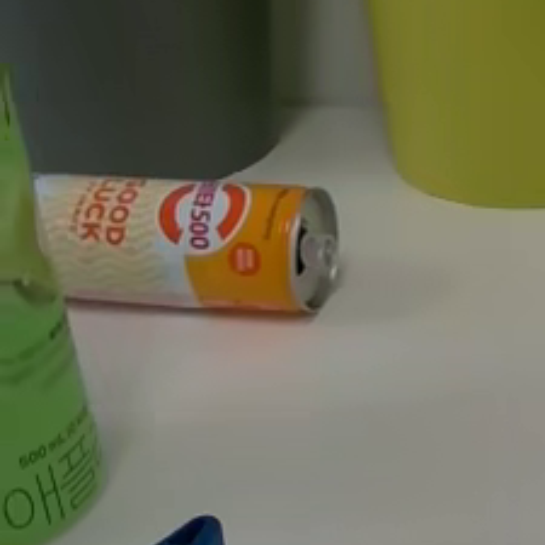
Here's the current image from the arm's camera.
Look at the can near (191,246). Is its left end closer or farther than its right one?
Farther.
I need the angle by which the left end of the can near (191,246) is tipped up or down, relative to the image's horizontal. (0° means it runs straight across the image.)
Up by 3 degrees.
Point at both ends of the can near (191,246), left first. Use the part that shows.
(31,237) and (336,253)
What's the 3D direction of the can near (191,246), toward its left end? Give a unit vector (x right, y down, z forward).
x=-0.93, y=-0.06, z=0.36
